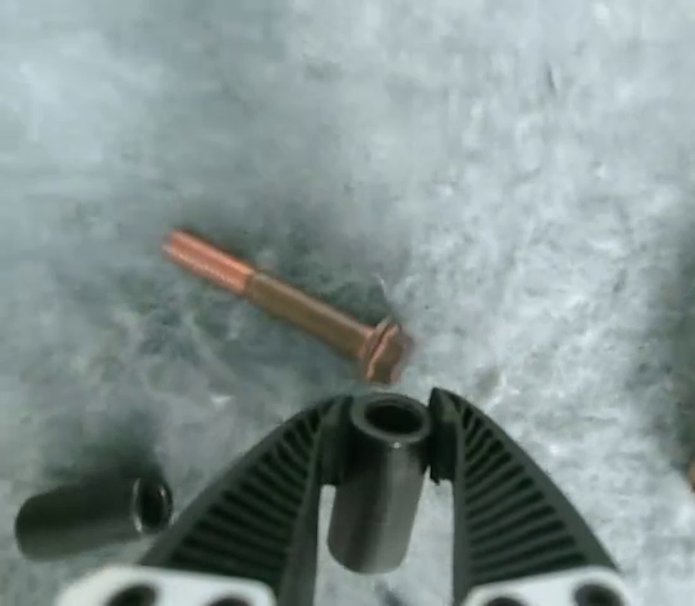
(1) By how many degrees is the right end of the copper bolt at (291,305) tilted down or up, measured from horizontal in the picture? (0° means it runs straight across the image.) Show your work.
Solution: Ends: right (405,363); left (166,240)
Result: 27 deg down
